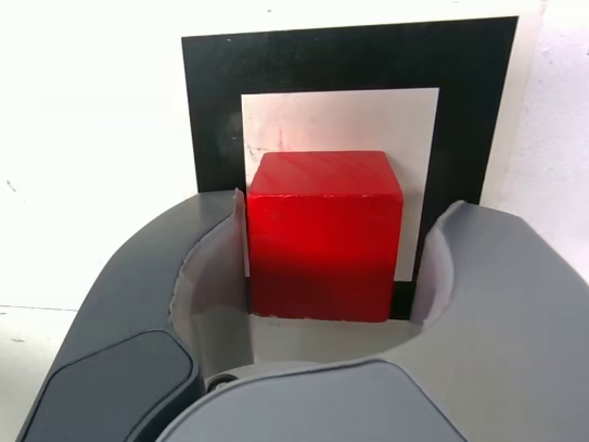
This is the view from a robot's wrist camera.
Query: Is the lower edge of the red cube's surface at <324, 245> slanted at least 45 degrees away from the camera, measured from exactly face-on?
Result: no
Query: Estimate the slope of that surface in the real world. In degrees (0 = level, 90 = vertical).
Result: 7 degrees
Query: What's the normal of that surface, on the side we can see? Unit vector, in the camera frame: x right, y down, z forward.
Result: [-0.09, 0.33, -0.94]
